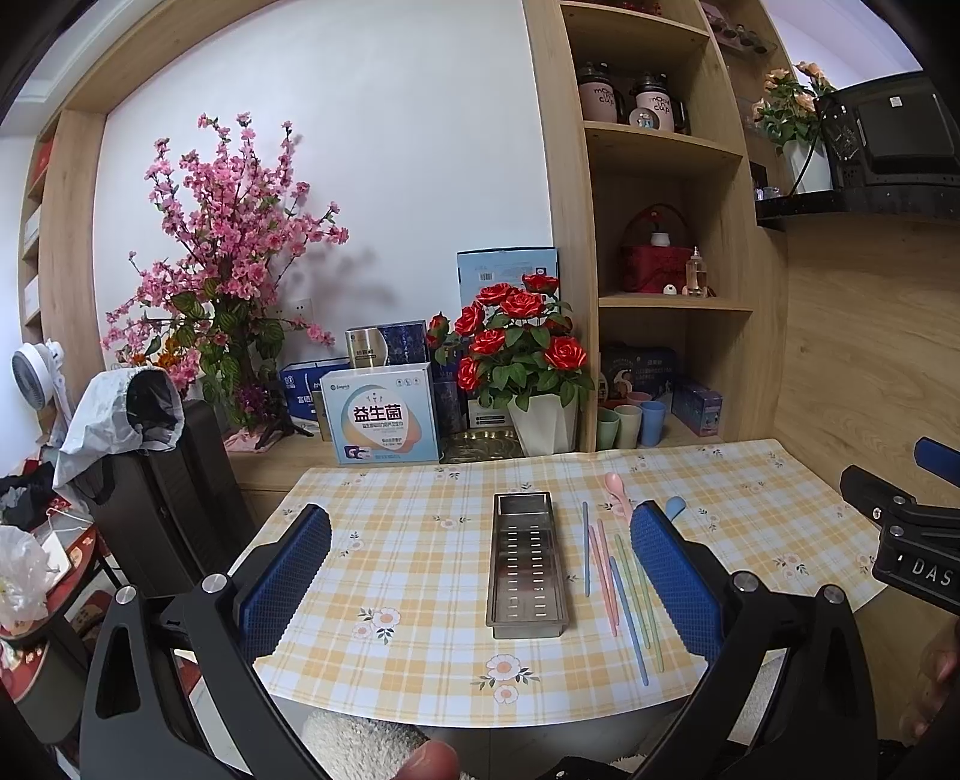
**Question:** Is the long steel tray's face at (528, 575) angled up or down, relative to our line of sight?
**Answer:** Up.

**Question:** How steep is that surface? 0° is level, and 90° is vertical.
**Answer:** 4°.

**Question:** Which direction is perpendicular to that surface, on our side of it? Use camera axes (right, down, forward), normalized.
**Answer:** [-0.10, -0.97, -0.24]

